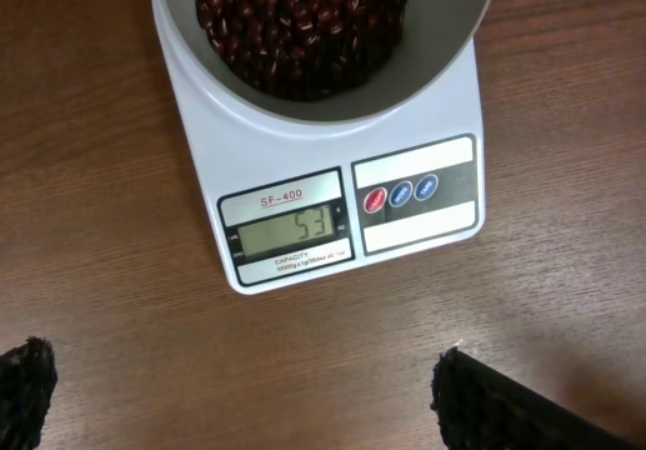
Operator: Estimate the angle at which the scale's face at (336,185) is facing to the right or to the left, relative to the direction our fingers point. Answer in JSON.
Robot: {"direction": "right", "degrees": 4}
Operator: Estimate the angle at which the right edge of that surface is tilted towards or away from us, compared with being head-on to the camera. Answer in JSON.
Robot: {"direction": "away", "degrees": 16}
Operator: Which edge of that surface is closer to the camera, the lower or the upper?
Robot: Upper
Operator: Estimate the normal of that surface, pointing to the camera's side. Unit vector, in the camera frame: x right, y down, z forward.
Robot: (0.24, 0.31, -0.92)
